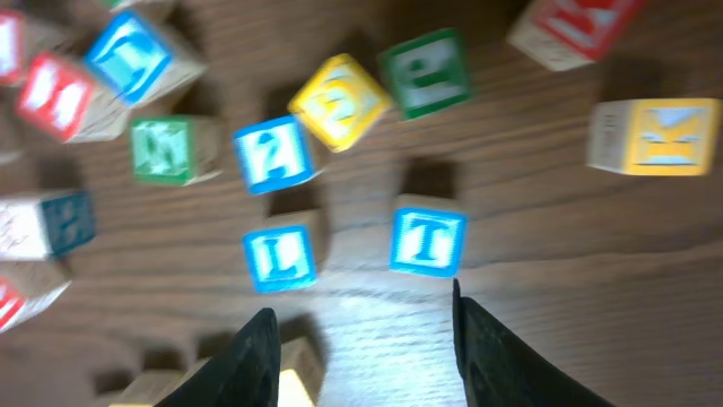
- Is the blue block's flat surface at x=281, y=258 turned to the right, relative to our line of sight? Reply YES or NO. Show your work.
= Normal (right, down, forward): (-0.10, 0.19, -0.98)
Result: NO
